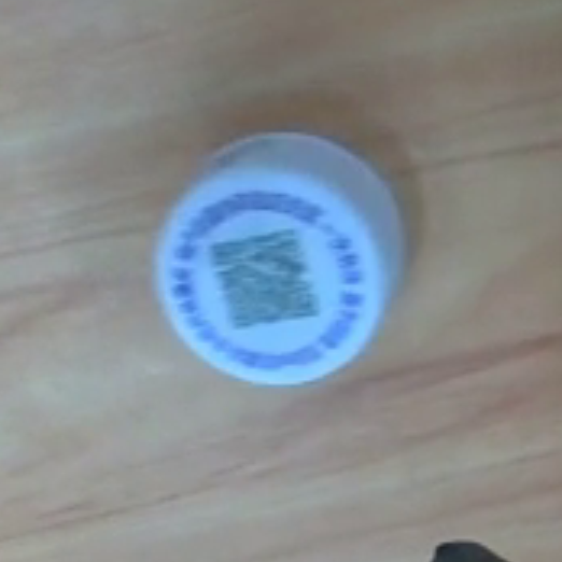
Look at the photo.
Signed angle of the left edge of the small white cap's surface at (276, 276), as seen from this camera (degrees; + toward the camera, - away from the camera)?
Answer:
-13
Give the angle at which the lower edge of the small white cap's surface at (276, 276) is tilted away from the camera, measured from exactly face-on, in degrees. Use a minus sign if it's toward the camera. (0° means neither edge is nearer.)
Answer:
21
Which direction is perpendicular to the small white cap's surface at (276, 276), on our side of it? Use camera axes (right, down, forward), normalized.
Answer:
(-0.20, 0.36, -0.91)
